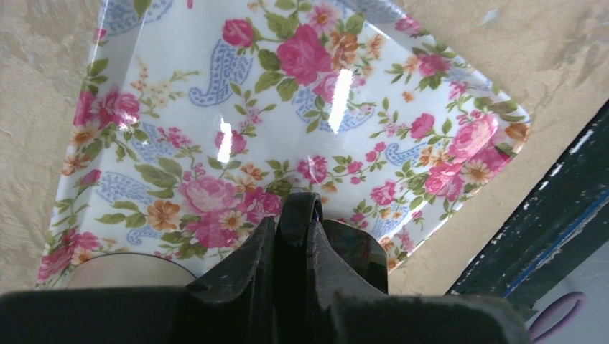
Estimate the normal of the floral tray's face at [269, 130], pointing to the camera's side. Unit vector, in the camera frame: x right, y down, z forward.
[0.14, 0.58, -0.80]
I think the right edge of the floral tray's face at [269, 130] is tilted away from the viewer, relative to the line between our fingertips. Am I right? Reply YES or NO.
YES
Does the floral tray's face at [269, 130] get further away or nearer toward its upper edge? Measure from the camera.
Nearer.
